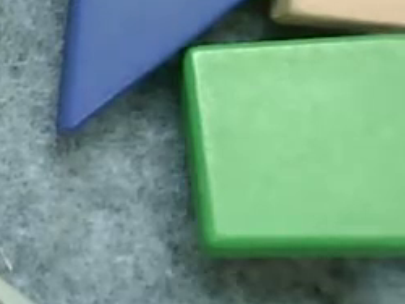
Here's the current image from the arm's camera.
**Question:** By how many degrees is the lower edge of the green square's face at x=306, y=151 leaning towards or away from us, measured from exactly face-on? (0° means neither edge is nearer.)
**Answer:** 7 degrees towards us

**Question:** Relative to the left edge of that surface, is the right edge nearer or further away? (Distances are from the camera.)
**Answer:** Further away

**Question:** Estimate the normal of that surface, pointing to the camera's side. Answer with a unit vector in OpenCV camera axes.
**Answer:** x=0.08, y=-0.12, z=-0.99

